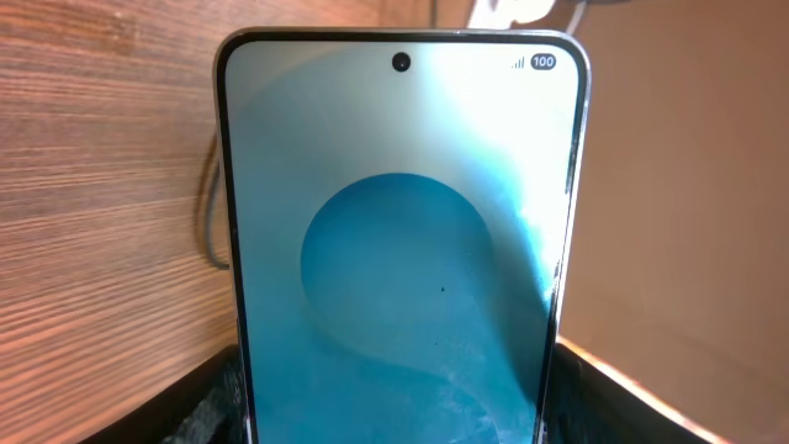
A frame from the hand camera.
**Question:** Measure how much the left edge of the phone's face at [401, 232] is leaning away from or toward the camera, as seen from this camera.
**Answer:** 0°.

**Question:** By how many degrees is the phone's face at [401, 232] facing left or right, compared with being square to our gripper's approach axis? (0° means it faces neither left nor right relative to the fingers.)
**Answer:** Left by 1°.

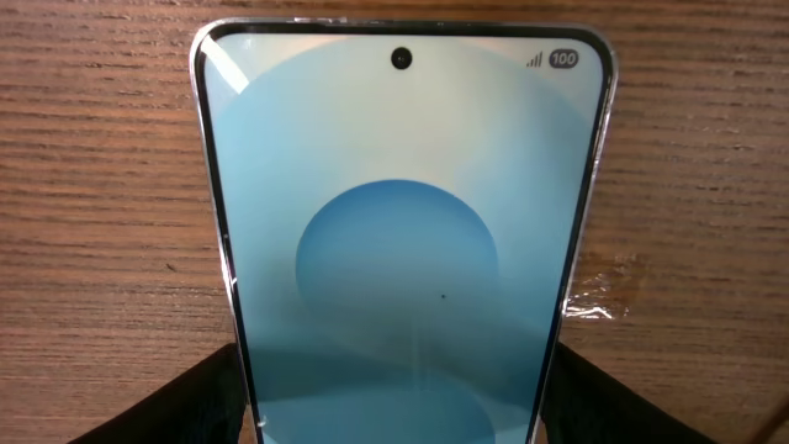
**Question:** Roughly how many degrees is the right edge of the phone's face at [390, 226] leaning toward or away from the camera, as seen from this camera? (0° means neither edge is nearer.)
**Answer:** 0°.

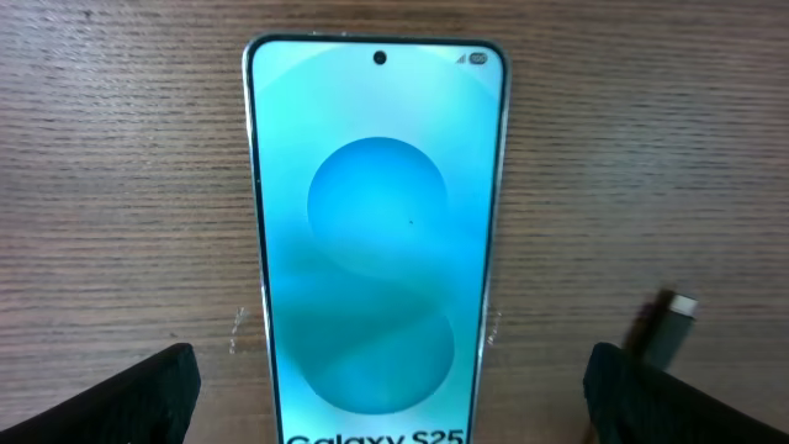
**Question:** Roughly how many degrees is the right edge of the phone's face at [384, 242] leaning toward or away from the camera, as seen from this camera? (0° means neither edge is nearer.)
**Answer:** Away from the camera by 5°.

